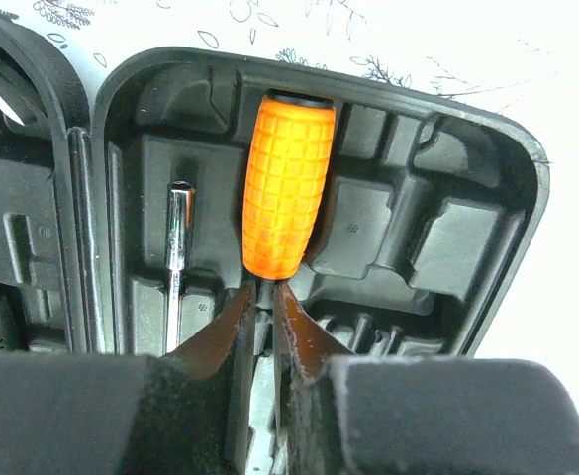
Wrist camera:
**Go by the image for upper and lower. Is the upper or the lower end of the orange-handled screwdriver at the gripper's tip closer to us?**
Upper.

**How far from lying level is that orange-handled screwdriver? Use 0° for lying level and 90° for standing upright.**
3 deg.

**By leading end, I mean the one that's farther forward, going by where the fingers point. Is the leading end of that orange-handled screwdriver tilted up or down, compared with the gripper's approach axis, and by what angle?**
68 deg up.

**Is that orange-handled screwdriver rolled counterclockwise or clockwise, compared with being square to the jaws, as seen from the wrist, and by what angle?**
9 deg clockwise.

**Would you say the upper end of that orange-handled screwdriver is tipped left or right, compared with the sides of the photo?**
Right.

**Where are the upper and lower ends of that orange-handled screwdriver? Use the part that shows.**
(299,94) and (267,279)

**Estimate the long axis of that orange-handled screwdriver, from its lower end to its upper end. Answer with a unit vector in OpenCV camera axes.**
(0.17, -0.88, -0.44)

